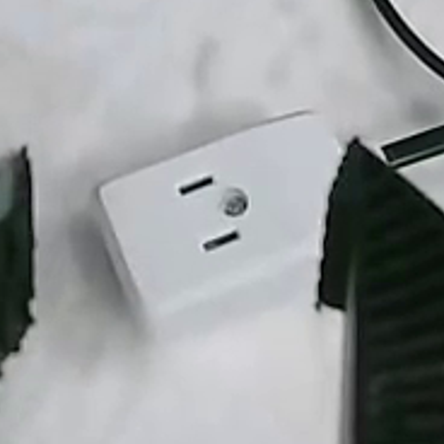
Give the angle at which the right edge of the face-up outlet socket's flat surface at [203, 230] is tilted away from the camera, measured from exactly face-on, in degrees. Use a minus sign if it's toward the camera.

3

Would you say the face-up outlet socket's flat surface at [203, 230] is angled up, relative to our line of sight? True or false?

true

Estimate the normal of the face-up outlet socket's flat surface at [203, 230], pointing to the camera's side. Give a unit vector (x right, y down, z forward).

x=0.07, y=-0.36, z=-0.93

